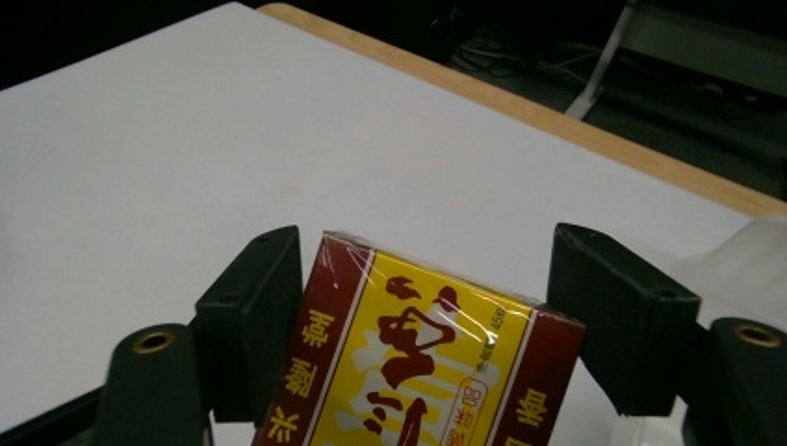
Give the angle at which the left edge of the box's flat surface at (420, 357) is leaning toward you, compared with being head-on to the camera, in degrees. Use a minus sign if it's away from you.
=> -1
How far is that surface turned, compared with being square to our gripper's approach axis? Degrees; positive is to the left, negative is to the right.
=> 6
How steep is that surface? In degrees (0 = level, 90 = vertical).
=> 39 deg
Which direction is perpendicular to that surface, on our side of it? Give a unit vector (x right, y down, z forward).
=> (-0.09, -0.02, -1.00)
